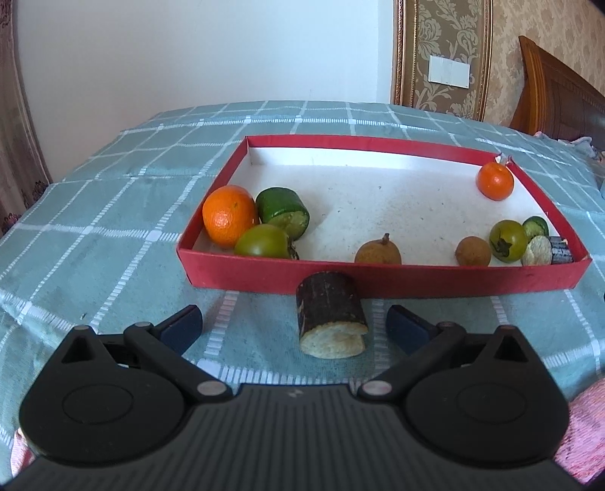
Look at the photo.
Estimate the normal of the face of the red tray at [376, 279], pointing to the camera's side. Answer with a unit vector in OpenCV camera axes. (-0.07, 0.75, -0.66)
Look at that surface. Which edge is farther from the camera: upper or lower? The lower edge
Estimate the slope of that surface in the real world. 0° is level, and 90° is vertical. 82 degrees
